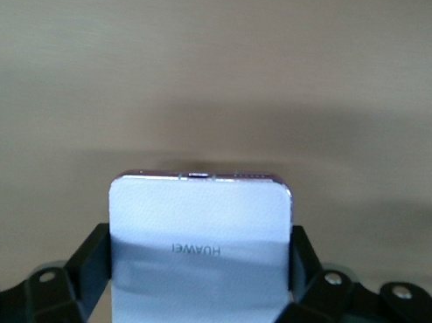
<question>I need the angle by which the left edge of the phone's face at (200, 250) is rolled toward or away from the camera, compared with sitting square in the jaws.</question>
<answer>3° away</answer>
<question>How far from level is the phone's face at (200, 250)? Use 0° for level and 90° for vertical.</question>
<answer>6°</answer>
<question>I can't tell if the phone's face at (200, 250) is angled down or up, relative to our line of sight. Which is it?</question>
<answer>down</answer>
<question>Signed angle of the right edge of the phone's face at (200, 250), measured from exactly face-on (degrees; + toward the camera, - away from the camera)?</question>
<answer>8</answer>
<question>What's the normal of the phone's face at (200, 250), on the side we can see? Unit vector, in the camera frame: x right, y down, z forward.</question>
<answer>x=-0.08, y=0.16, z=-0.98</answer>
